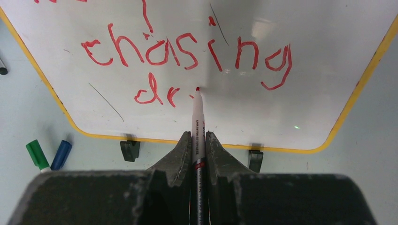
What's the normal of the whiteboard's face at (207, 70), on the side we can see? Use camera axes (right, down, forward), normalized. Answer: [-0.13, 0.65, -0.75]
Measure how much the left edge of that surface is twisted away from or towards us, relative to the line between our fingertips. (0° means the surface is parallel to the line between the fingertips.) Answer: 7 degrees away from us
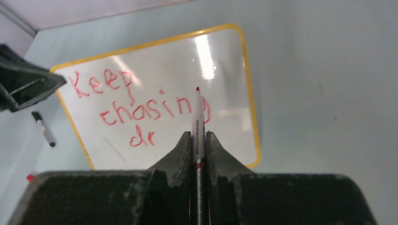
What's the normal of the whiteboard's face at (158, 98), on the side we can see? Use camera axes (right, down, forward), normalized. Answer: [-0.13, 0.40, -0.91]
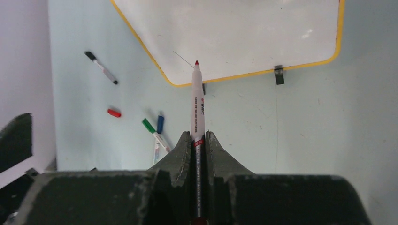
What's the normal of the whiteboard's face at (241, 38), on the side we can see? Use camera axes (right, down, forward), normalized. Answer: [-0.21, 0.79, -0.58]
